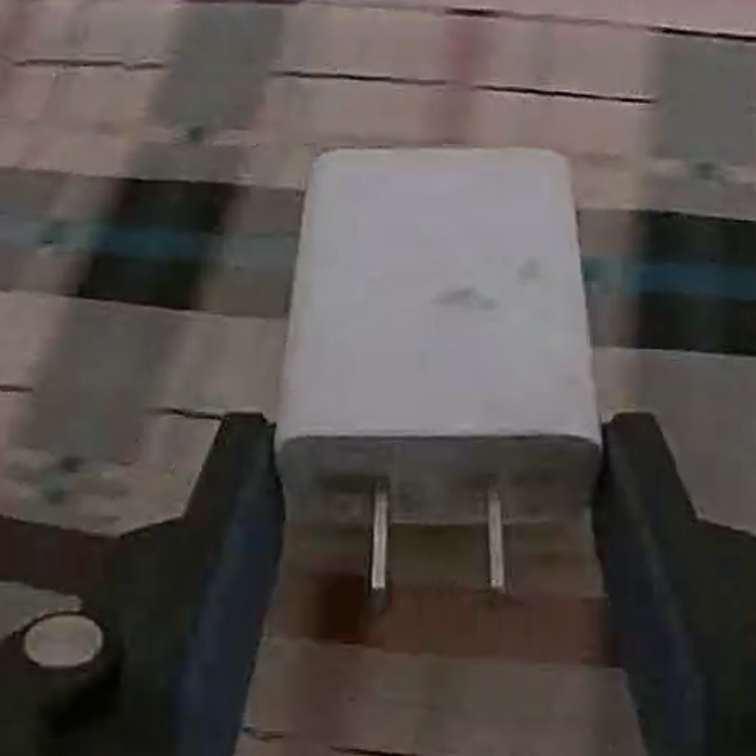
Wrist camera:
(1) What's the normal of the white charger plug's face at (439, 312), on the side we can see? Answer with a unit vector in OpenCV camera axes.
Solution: (-0.05, -0.66, -0.75)
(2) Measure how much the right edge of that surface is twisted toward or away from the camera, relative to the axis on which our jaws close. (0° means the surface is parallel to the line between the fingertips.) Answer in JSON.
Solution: {"direction": "toward", "degrees": 1}
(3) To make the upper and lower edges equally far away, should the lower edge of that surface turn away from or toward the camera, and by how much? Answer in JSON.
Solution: {"turn": "away", "degrees": 45}
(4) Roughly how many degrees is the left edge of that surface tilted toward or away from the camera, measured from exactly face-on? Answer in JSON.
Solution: {"direction": "away", "degrees": 1}
